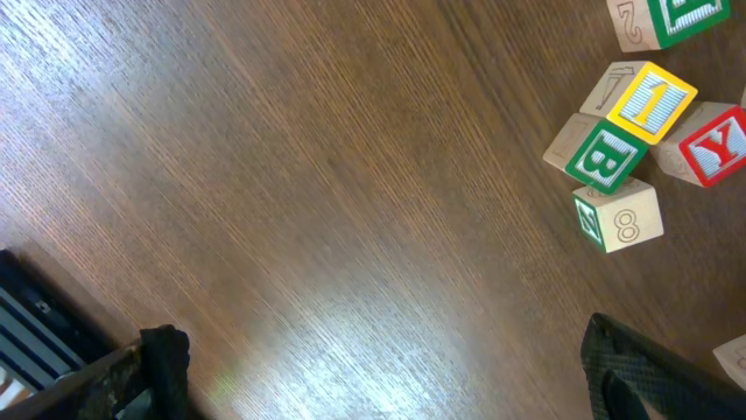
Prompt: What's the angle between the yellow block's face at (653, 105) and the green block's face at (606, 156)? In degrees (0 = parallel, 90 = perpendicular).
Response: 2°

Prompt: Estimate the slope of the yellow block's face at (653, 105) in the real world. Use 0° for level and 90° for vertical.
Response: 1°

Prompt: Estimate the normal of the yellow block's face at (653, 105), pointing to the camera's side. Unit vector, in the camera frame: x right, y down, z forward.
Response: (-0.06, 0.33, -0.94)

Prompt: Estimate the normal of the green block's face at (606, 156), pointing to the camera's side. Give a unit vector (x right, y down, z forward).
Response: (-0.08, 0.34, -0.94)

